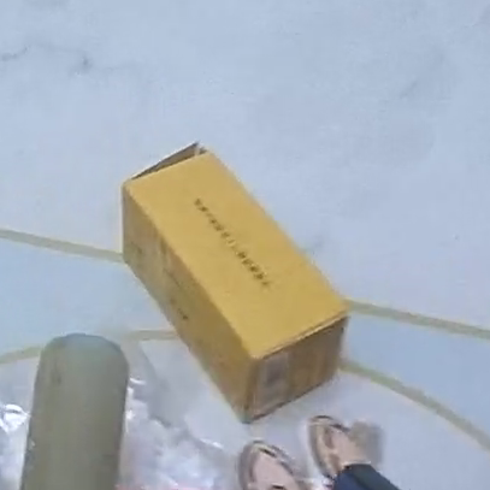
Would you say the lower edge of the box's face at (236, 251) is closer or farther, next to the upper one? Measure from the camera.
Closer.
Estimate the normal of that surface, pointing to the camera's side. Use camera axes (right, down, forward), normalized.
[0.05, -0.64, -0.77]
